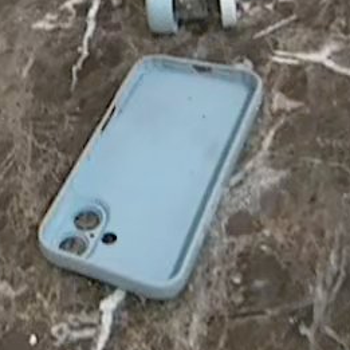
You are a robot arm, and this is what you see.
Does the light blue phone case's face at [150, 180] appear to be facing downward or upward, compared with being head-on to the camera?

Up.

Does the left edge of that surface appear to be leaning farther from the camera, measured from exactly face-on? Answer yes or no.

Yes.

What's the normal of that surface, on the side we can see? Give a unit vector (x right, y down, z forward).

x=-0.09, y=-0.70, z=-0.71

